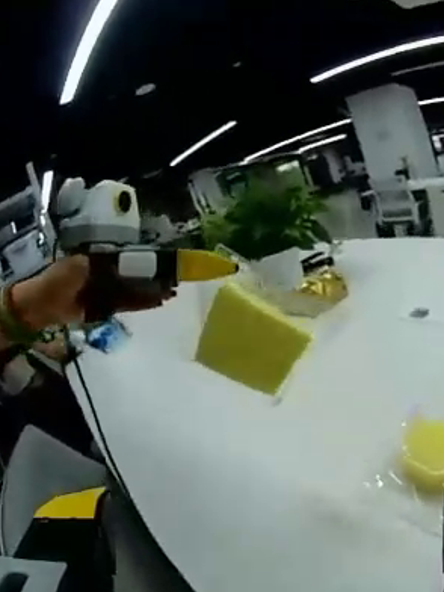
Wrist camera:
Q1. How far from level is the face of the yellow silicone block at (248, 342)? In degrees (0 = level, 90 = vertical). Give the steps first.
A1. Normal (right, down, forward): x=-0.28, y=0.07, z=-0.96
Up: x=-0.36, y=-0.89, z=-0.26
Result: 73°

